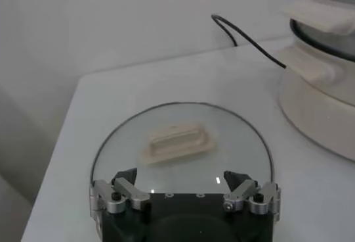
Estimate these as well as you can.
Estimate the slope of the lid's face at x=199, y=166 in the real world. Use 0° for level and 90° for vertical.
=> 1°
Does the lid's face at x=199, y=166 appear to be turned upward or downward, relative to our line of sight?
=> up
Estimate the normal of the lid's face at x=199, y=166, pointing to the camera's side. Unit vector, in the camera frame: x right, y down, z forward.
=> [-0.09, -0.72, -0.69]
